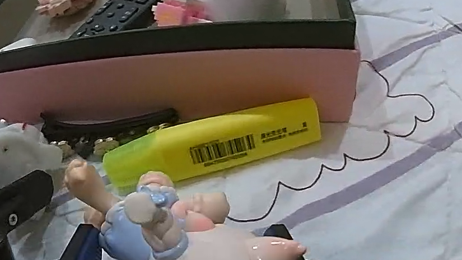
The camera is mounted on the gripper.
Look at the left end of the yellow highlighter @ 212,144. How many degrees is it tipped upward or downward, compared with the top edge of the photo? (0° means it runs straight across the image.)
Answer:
12 deg down.
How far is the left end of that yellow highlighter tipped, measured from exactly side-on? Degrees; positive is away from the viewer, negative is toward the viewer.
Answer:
4
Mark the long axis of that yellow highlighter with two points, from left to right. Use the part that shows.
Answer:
104,168 and 319,120
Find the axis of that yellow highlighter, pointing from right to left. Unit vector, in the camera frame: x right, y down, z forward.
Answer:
(-0.98, 0.22, 0.00)
